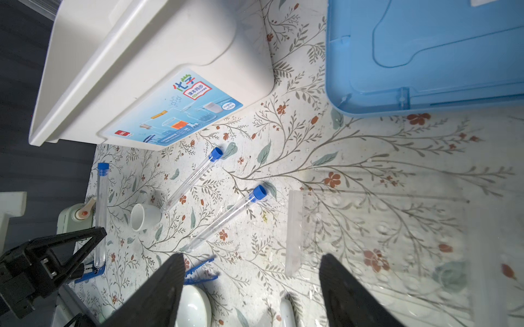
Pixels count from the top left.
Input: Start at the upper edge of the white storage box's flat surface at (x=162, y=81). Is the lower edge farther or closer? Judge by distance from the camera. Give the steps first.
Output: Normal (right, down, forward): x=0.20, y=0.96, z=-0.19
Result: farther
